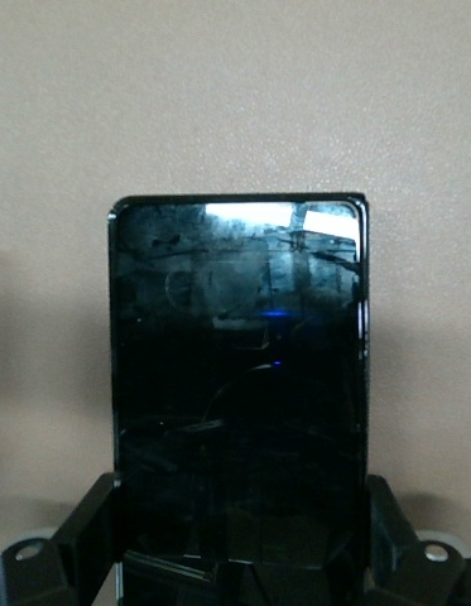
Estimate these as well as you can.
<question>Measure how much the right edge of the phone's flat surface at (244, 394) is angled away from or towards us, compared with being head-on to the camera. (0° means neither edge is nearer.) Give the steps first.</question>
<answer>Normal (right, down, forward): [-0.12, 0.06, -0.99]
Result: Towards us by 6°.</answer>
